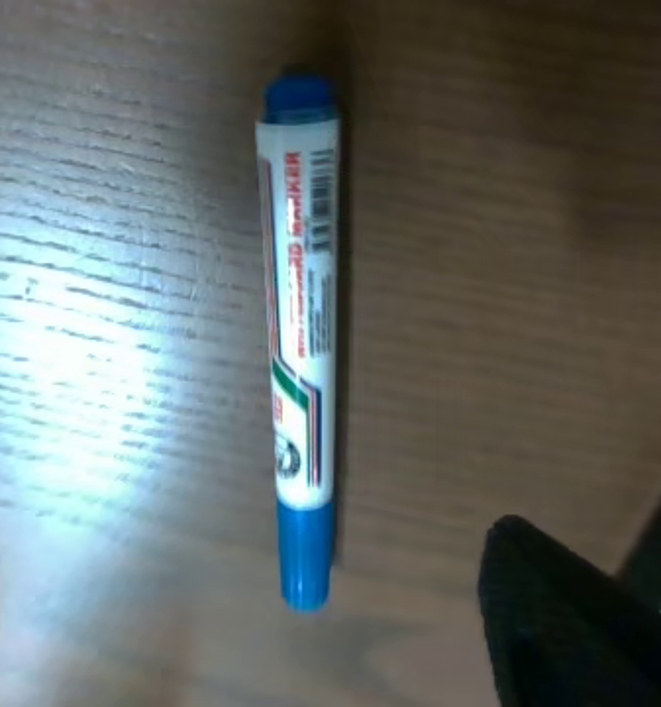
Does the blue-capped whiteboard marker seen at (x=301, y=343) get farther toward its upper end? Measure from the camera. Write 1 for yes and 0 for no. 0
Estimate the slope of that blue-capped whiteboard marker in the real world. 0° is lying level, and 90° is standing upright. 0°
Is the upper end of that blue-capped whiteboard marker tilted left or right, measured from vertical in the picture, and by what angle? 1° left
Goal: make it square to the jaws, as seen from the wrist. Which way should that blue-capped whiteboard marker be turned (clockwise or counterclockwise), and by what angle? turn it 5° clockwise
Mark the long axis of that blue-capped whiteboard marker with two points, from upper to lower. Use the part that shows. (x=294, y=75) and (x=308, y=610)
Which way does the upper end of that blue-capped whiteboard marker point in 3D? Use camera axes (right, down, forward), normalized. (0.00, -0.88, -0.48)
